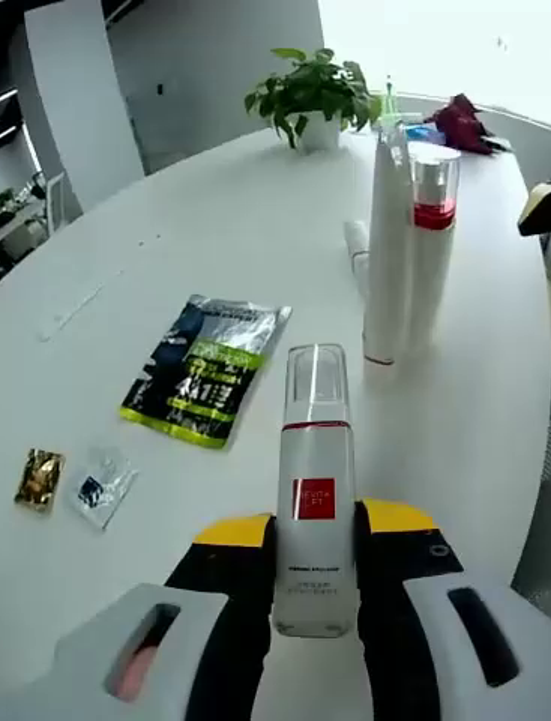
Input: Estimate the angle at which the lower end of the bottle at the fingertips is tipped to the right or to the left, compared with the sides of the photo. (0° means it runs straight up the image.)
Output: to the left by 1 degree
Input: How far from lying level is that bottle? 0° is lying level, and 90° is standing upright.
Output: 5 degrees
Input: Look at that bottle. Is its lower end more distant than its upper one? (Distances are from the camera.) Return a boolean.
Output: false
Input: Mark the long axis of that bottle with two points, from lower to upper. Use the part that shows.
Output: 312,637 and 317,344
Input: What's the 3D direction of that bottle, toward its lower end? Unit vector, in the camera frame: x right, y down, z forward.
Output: (-0.07, 0.82, -0.57)
